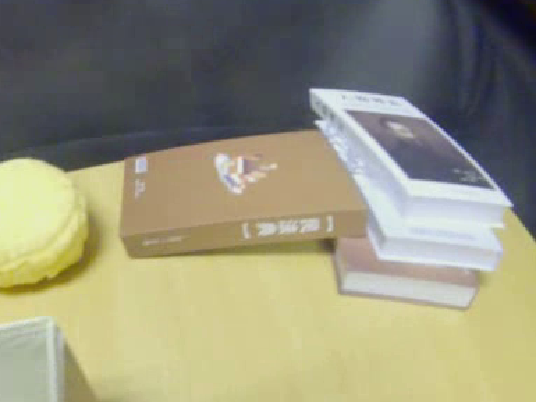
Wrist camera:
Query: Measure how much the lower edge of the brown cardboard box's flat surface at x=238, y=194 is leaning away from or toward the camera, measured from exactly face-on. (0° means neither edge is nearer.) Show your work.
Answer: Normal (right, down, forward): (-0.10, -0.76, -0.64)
Result: Toward by 51°
